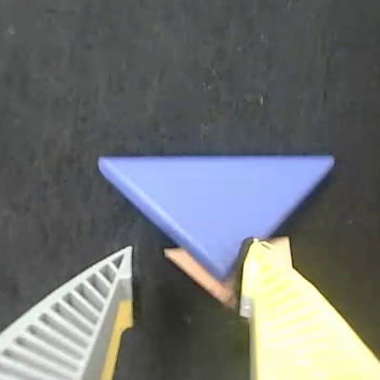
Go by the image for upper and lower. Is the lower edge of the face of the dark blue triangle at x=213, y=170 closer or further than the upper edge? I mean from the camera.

closer

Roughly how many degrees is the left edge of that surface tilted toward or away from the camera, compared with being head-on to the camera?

7 degrees toward

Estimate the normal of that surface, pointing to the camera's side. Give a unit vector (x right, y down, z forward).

(0.07, -0.51, -0.86)

